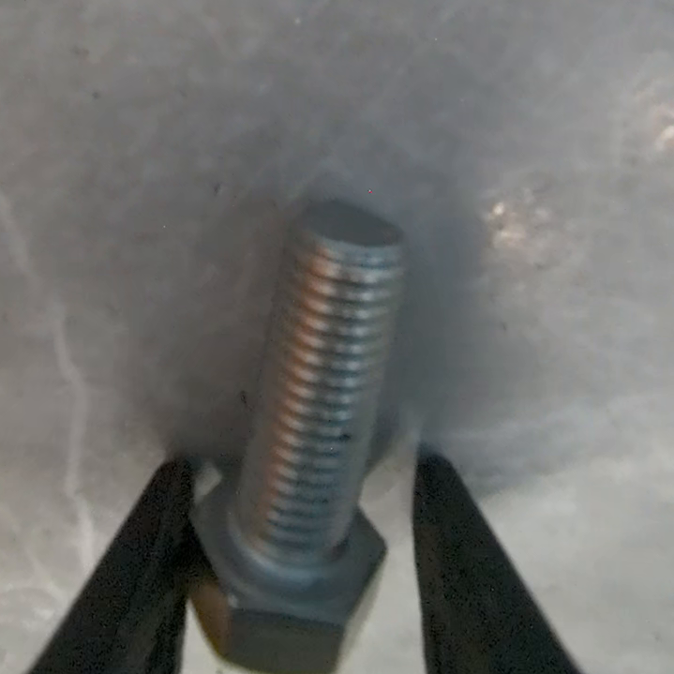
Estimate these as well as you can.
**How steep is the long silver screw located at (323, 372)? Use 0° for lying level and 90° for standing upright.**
7°.

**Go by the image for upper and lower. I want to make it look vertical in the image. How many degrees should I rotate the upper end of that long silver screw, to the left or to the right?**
Turn it 10° left.

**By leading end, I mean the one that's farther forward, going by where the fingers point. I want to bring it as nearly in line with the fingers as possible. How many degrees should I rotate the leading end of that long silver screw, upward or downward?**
Turn it 73° down.

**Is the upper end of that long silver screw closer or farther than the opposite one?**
Closer.

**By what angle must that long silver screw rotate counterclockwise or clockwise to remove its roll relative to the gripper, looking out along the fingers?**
Turn it 10° CCW.

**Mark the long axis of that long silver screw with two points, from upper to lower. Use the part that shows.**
(352, 205) and (288, 569)

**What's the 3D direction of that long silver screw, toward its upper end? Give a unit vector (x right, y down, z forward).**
x=0.18, y=-0.88, z=-0.44

